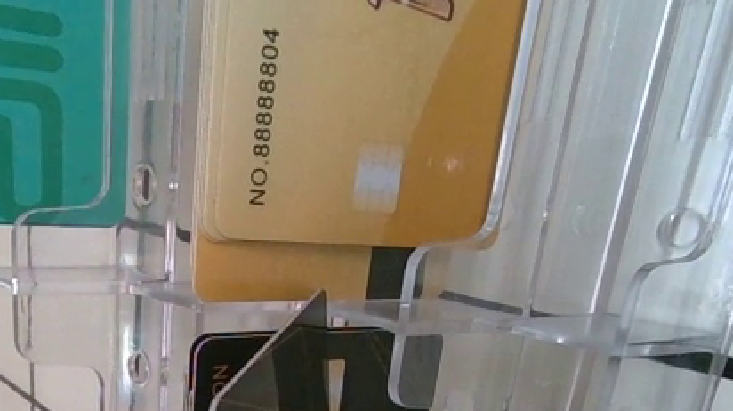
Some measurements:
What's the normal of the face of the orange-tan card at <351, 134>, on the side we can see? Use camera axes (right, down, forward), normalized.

[0.49, 0.09, -0.86]

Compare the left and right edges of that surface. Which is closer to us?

left

